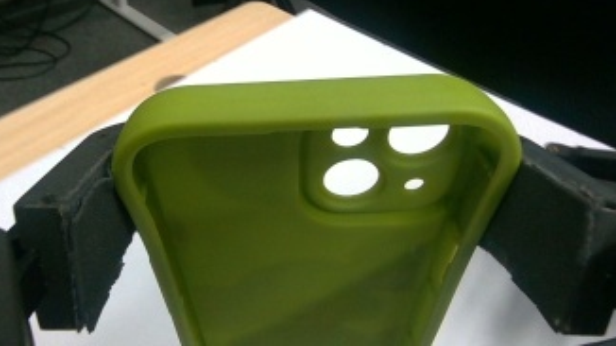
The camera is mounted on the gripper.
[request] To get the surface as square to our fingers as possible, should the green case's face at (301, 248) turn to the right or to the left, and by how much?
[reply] turn it 3 degrees left
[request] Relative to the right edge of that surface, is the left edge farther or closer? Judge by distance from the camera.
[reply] closer
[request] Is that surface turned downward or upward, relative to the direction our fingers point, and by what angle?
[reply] 11 degrees down
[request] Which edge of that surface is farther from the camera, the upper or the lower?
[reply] lower
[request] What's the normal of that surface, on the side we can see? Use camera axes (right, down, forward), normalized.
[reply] (0.13, 0.60, -0.79)
